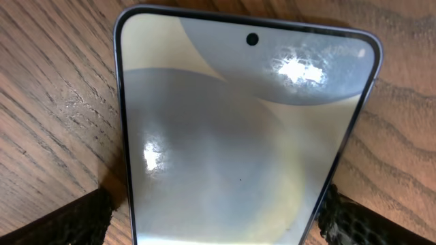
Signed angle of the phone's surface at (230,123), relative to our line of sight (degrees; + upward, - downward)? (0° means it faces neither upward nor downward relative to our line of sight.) -25
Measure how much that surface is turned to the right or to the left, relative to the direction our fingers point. 0 degrees
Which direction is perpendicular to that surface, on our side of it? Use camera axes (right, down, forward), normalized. (-0.01, 0.41, -0.91)
